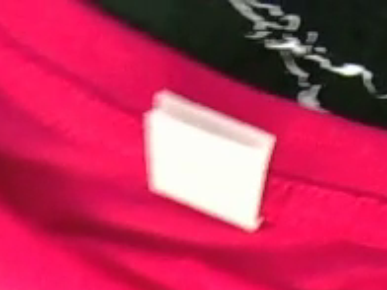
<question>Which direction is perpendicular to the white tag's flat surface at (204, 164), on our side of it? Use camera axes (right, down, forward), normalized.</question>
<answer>[-0.40, 0.70, -0.59]</answer>
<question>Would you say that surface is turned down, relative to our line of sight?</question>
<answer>yep</answer>
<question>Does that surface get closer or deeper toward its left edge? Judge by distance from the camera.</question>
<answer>deeper</answer>
